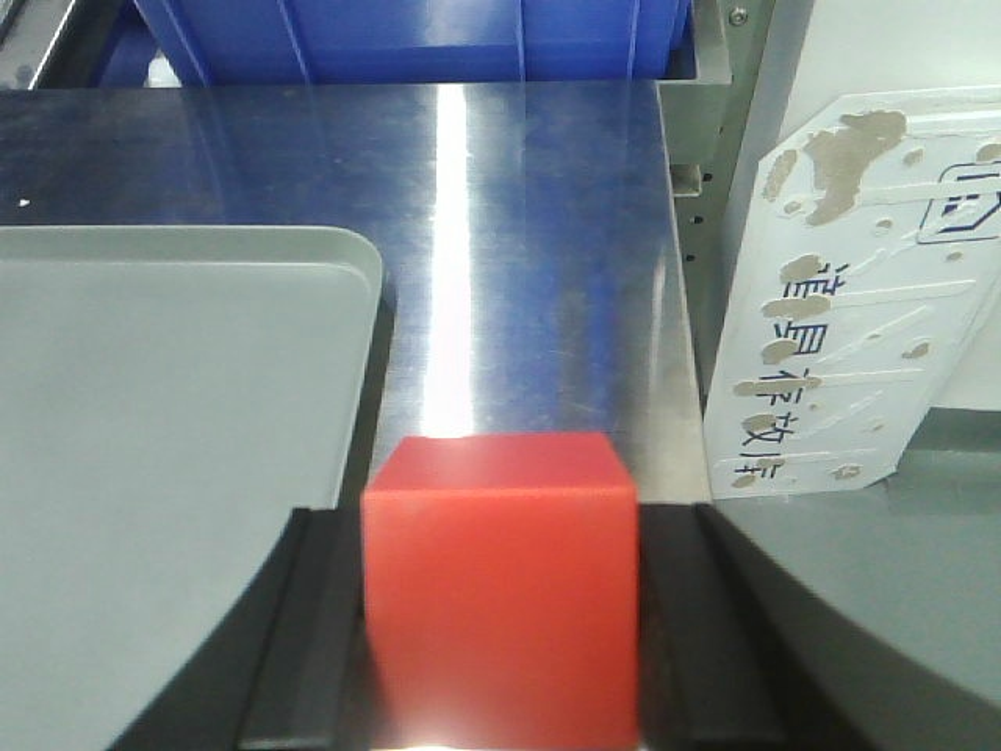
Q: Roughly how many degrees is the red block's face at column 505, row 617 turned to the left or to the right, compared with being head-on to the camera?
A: 4° right
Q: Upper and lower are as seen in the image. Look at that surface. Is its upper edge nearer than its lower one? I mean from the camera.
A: yes
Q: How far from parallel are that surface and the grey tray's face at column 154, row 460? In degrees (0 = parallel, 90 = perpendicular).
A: 45°
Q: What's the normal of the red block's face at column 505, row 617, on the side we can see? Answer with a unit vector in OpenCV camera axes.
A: (0.05, 0.16, -0.99)
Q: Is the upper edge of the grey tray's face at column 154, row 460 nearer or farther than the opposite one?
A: farther
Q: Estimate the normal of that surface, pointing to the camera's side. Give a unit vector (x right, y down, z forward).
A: (-0.04, -0.58, -0.81)
